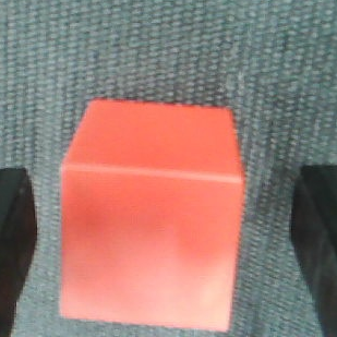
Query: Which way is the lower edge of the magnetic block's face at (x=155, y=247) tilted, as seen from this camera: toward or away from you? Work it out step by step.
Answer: Normal (right, down, forward): (-0.04, 0.42, -0.91)
Result: away from me
